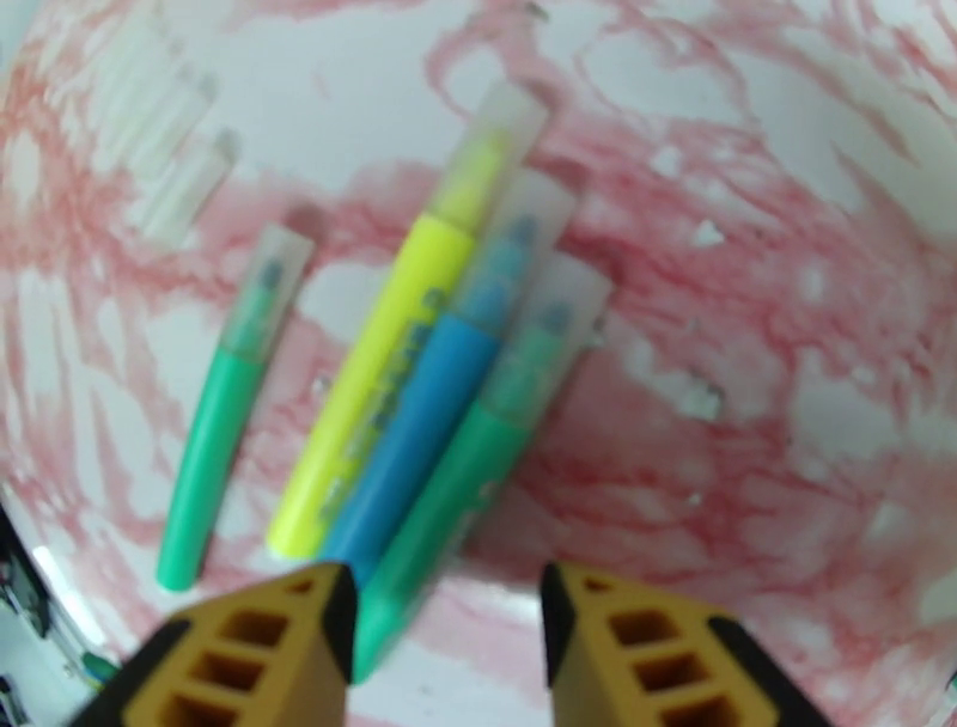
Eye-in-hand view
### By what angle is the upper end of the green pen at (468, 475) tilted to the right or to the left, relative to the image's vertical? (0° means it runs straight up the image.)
Right by 30 degrees

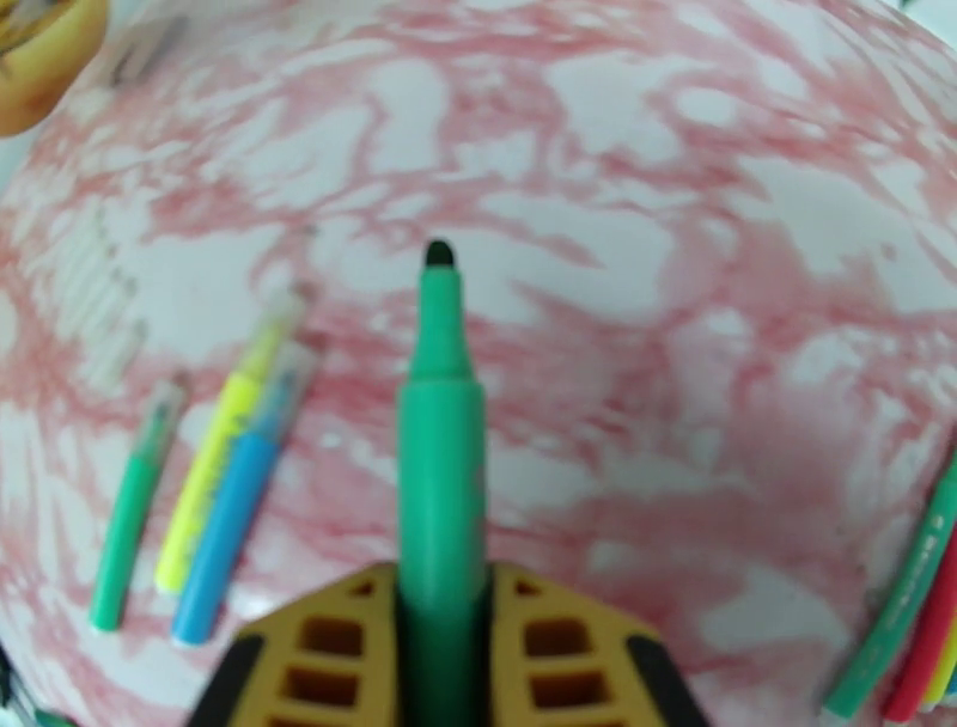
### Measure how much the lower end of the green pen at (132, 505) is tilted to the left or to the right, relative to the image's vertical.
Left by 16 degrees

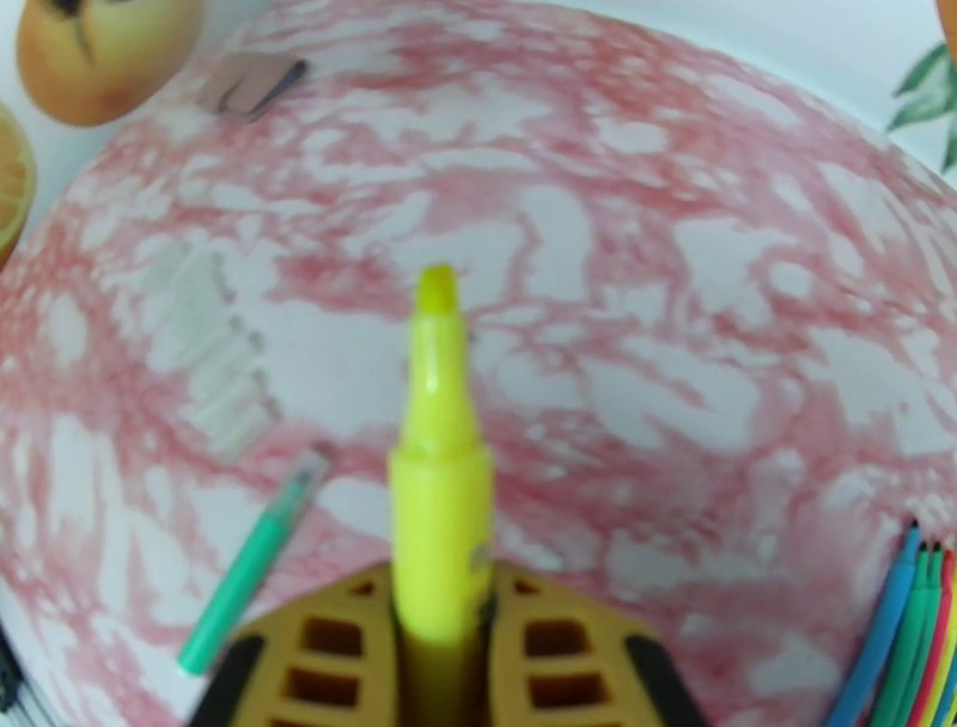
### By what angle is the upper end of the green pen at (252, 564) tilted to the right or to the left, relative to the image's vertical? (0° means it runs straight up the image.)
Right by 31 degrees

